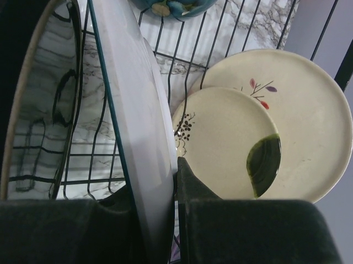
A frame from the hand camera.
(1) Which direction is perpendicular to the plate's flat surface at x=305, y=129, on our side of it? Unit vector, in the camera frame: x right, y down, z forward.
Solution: (-0.56, 0.09, -0.82)
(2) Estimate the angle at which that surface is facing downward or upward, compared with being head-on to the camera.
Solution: down by 5°
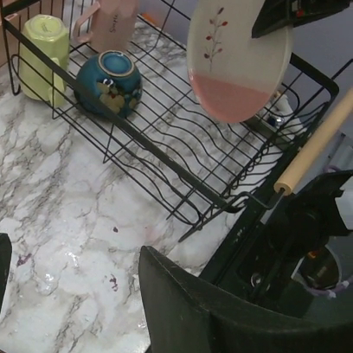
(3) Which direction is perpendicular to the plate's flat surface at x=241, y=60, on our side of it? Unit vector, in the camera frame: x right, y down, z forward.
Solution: (-0.75, 0.28, -0.61)
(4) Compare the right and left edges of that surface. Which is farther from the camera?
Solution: left
